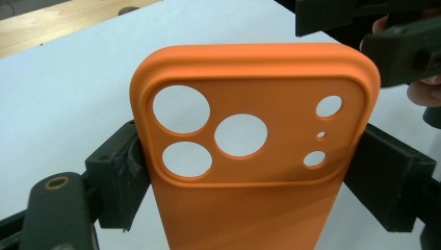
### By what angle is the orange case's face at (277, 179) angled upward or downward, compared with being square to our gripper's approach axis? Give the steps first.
Normal (right, down, forward): [0.00, 0.59, -0.81]
Fingers: [0.00, -0.30, 0.95]
Result: 18 degrees downward.

